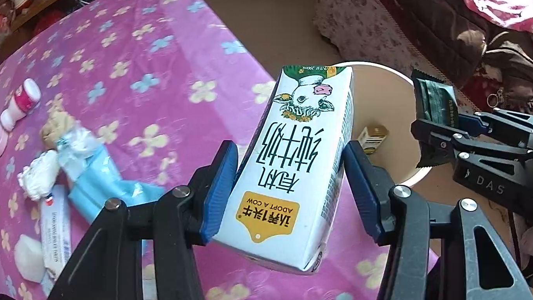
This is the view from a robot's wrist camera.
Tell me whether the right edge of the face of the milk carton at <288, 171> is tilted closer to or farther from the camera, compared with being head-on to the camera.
Closer to the camera
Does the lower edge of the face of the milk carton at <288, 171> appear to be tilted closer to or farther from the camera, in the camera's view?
Closer to the camera
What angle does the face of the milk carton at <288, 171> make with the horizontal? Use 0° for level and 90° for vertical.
9°
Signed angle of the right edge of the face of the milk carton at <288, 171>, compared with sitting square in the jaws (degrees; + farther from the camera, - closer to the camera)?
-8
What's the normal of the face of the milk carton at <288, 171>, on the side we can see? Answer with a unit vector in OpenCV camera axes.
[-0.20, -0.46, -0.86]
